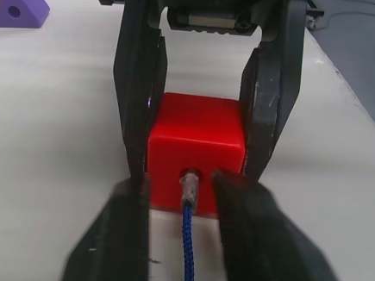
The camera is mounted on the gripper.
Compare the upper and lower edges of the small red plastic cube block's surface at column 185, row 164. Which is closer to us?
the upper edge
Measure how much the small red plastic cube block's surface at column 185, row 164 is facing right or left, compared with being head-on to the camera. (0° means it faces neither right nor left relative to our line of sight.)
left by 5°
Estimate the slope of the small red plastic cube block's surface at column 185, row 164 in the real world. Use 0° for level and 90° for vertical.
78°
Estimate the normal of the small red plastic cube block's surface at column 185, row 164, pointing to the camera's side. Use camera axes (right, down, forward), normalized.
(-0.07, 0.47, -0.88)
